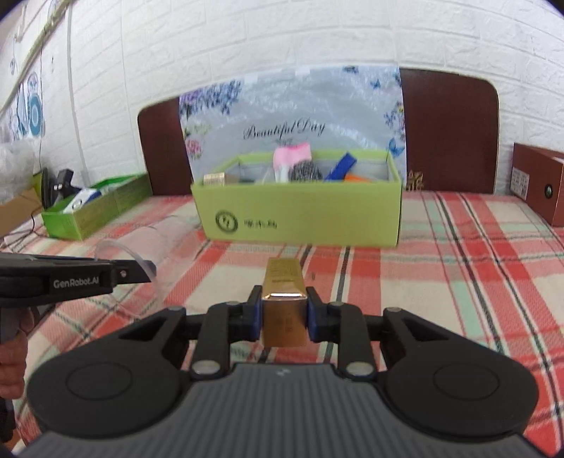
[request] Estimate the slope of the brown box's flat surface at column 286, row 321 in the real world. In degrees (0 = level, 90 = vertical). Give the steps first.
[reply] Normal (right, down, forward): [-0.04, 0.06, -1.00]
Up: [-0.12, -0.88, -0.47]
Result: 66°
